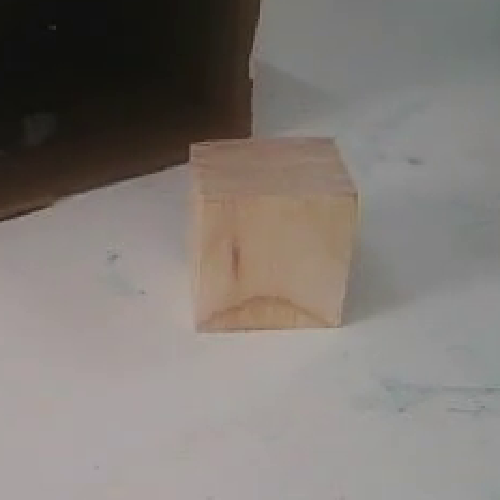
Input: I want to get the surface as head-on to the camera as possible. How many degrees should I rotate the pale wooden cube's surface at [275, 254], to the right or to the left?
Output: Turn it 18 degrees to the left
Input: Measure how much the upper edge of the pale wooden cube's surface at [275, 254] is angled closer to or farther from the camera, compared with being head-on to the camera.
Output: 30 degrees closer to the camera
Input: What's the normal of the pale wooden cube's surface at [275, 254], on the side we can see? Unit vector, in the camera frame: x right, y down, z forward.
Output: (0.25, 0.48, -0.84)
